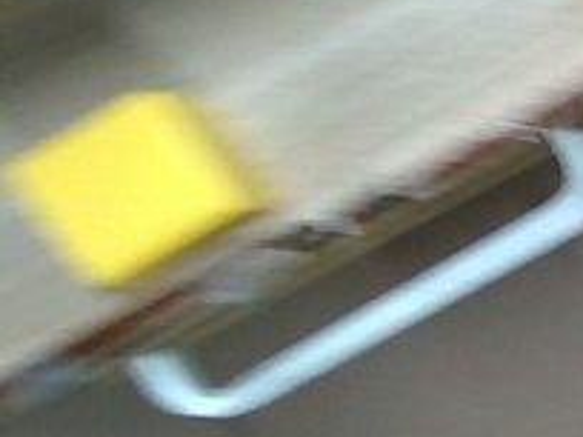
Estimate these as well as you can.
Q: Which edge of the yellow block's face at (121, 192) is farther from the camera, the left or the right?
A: The left edge
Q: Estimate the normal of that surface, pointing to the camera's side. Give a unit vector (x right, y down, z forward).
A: [-0.40, -0.03, -0.92]
